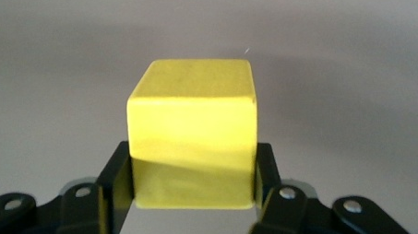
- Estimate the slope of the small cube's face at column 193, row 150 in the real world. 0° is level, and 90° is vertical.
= 4 deg
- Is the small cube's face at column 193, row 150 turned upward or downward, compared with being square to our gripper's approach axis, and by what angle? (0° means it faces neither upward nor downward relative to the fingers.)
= 4 deg downward
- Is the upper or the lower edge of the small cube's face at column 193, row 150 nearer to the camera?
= the upper edge
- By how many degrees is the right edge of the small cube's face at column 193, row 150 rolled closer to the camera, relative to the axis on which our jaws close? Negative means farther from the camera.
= 1
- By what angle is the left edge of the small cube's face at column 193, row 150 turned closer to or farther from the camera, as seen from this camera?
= 5 deg farther from the camera
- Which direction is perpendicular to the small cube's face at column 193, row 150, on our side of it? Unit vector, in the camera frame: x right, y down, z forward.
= (-0.04, 0.41, -0.91)
